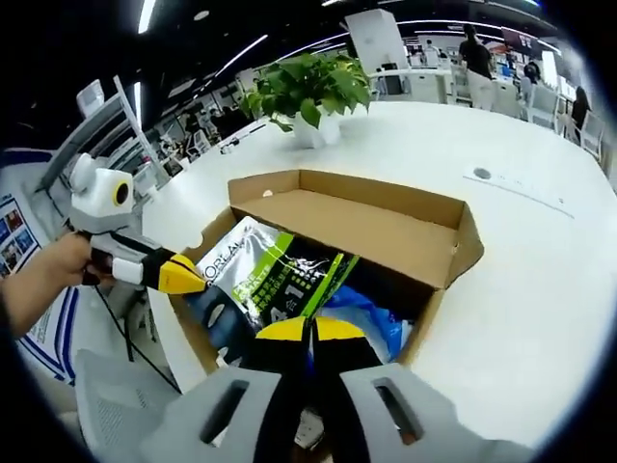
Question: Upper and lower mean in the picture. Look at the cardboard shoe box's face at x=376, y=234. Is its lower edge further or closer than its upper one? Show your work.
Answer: Normal (right, down, forward): (0.01, -0.92, -0.40)
Result: Closer.

